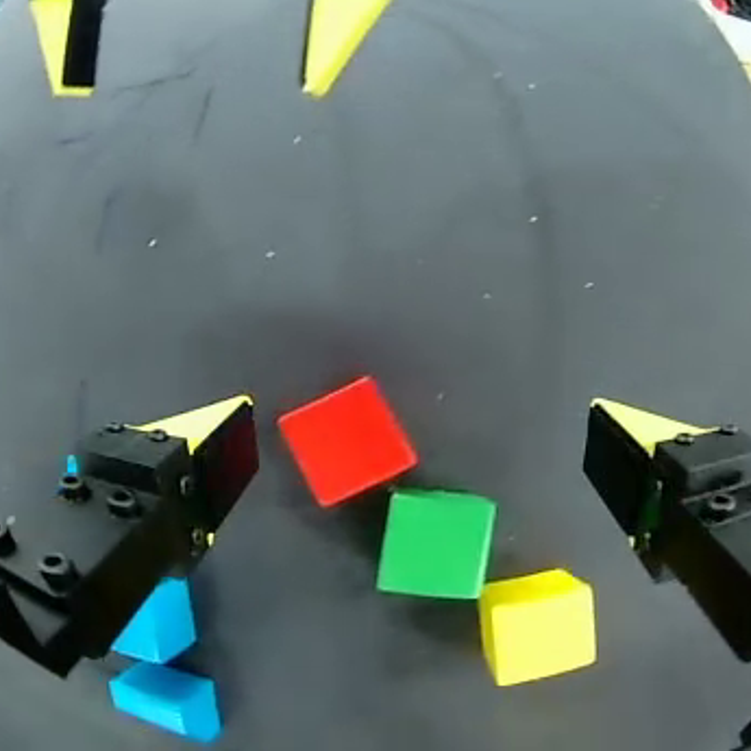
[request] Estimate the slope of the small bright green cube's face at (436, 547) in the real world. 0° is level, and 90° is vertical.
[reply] 1°.
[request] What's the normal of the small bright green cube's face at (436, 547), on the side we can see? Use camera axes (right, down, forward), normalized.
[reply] (-0.06, -0.17, -0.98)
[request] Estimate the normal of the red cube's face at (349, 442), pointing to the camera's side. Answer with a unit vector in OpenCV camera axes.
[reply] (-0.07, -0.17, -0.98)
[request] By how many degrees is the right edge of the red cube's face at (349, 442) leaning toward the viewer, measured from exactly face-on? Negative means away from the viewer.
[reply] 7
